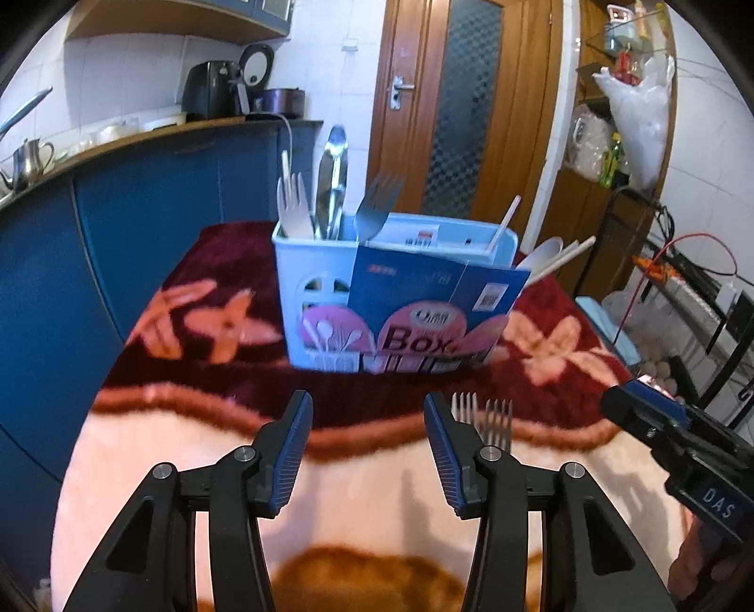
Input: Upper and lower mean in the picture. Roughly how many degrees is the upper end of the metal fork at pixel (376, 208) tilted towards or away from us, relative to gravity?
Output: away from us by 3 degrees
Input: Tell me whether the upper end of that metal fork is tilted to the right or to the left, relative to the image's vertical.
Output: to the right
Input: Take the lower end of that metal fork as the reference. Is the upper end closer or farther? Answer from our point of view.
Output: closer
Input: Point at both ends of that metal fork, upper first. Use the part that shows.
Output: (392, 173) and (359, 242)
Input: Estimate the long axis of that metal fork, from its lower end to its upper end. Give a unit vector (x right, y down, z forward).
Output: [0.41, -0.76, -0.51]
